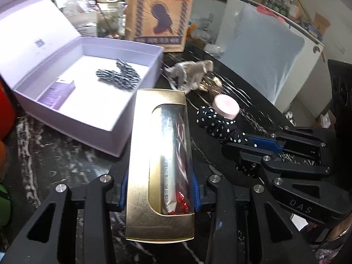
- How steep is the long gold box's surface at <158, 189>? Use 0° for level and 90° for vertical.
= 7°.
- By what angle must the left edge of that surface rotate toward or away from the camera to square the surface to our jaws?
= Turn it away from the camera by 6°.
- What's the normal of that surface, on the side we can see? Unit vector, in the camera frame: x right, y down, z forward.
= (0.22, -0.45, -0.87)
